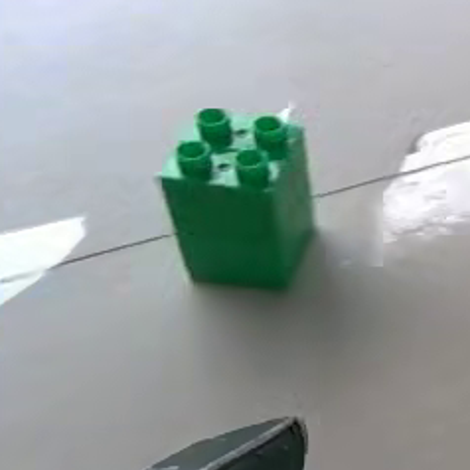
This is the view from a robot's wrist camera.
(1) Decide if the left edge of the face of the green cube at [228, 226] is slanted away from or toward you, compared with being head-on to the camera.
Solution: Away.
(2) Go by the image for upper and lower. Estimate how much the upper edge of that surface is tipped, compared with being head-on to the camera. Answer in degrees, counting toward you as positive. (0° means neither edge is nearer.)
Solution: 38
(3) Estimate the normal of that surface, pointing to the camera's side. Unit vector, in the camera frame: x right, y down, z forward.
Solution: [-0.38, 0.58, -0.72]
